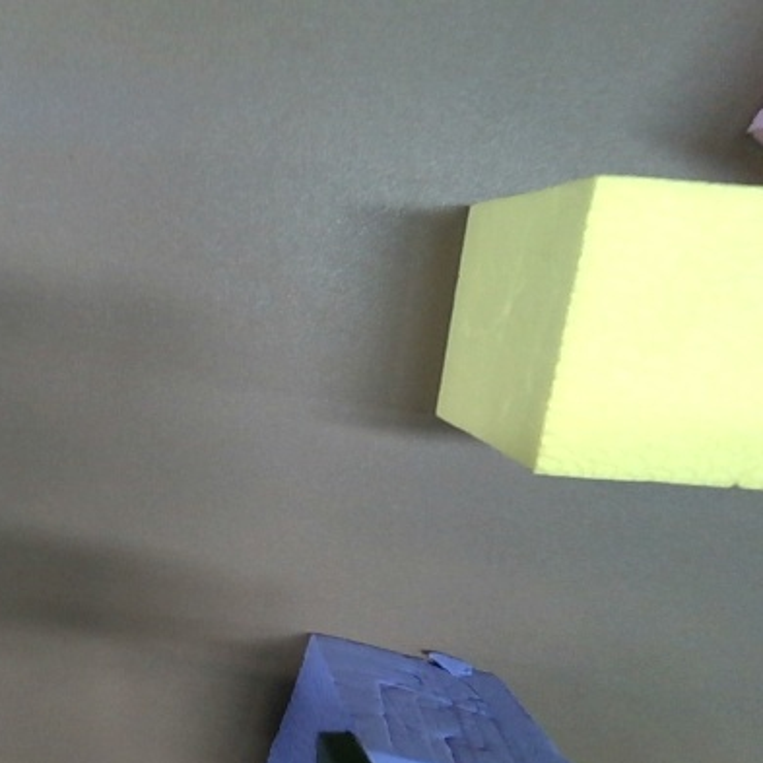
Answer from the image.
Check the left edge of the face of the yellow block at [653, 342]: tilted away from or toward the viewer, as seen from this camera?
Toward
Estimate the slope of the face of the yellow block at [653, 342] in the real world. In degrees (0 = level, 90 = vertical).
1 degree
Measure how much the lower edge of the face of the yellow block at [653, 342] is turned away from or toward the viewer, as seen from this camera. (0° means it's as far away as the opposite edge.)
Away by 8 degrees
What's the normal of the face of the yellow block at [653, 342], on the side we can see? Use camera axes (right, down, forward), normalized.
[0.25, 0.15, -0.96]
